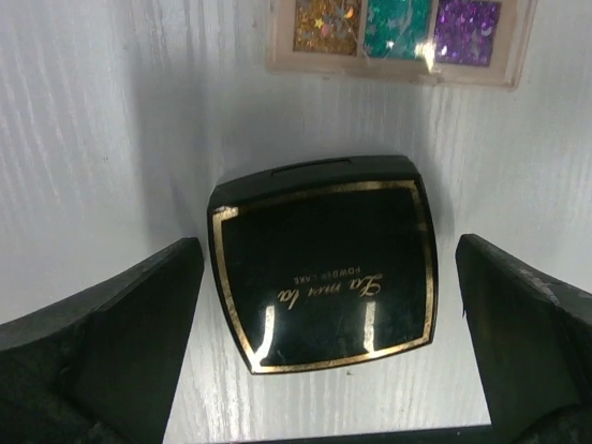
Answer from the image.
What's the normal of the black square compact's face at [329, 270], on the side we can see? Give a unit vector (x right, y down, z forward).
(0.03, 0.41, -0.91)

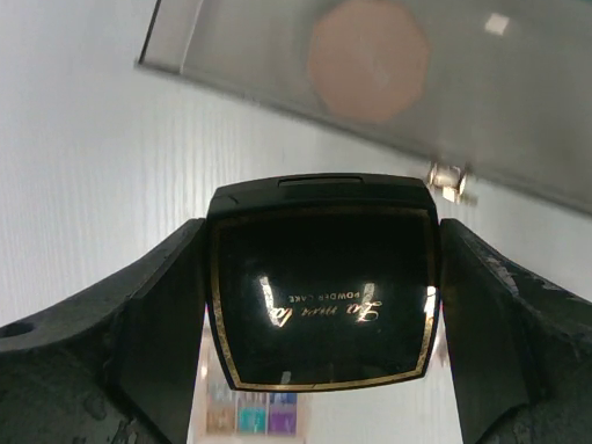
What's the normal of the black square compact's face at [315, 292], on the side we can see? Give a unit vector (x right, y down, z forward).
(-0.01, 0.23, -0.97)

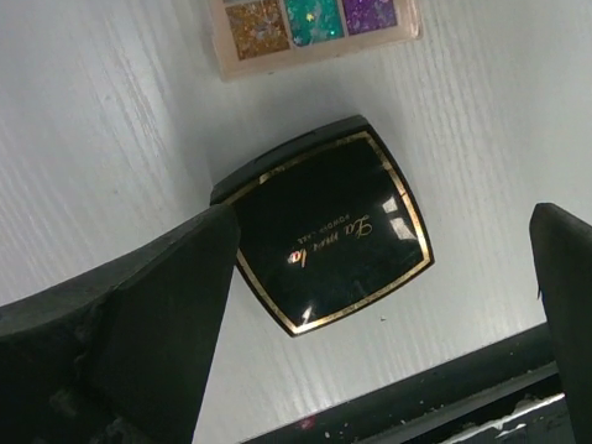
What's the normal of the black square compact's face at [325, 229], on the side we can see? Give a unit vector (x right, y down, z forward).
(0.05, 0.36, -0.93)

